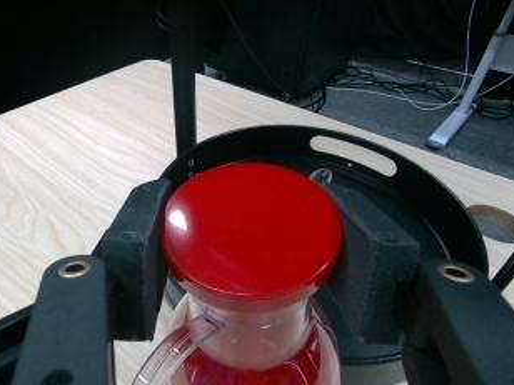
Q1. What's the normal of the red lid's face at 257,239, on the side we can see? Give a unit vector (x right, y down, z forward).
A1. x=0.06, y=-0.71, z=-0.70

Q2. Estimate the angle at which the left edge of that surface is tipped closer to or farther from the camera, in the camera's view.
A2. 5 degrees closer to the camera

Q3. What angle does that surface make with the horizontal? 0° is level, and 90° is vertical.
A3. 4 degrees

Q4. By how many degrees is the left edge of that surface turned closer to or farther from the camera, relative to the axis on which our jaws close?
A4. 2 degrees farther from the camera

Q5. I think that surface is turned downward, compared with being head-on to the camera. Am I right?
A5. No

